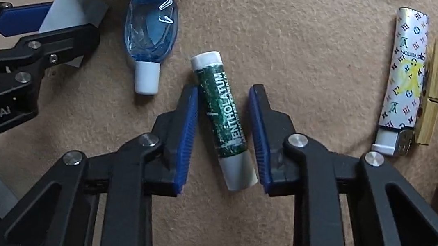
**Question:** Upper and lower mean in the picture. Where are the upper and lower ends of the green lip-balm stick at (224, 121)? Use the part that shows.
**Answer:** (203, 52) and (246, 189)

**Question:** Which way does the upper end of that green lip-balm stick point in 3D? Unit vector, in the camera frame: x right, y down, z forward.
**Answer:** [-0.29, -0.96, -0.04]

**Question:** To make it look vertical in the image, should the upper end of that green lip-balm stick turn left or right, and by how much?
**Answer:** Turn it right by 17°

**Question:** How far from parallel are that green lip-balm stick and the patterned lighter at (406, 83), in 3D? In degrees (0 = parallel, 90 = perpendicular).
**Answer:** 35°

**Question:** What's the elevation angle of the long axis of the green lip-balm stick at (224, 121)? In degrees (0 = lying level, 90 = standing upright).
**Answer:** 0°

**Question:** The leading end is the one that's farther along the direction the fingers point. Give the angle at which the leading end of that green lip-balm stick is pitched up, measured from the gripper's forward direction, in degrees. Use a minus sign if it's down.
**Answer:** 56

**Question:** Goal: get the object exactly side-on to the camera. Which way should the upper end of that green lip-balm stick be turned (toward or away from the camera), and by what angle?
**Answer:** Turn it away from the camera by 3°

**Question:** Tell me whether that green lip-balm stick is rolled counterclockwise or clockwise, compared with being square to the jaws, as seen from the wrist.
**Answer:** Counterclockwise

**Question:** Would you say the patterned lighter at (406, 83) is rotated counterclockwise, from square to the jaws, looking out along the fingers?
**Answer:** No

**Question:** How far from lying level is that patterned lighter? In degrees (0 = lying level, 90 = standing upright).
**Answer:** 1°

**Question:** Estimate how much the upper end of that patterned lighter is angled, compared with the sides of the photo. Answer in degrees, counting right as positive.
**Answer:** 10

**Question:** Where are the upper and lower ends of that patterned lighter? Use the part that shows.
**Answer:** (414, 7) and (387, 156)

